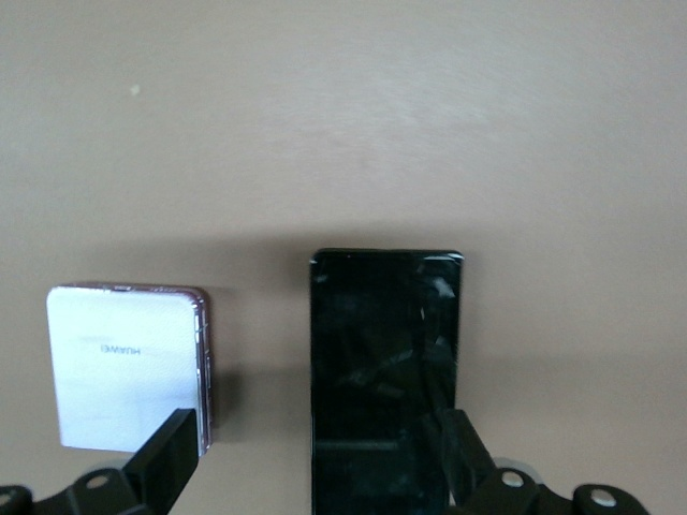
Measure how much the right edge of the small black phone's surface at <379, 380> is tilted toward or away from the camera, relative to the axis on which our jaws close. 1° toward
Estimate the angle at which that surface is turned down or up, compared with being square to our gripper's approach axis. 4° down
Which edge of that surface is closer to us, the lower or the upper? upper
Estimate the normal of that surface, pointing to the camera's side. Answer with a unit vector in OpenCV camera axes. [-0.03, 0.15, -0.99]
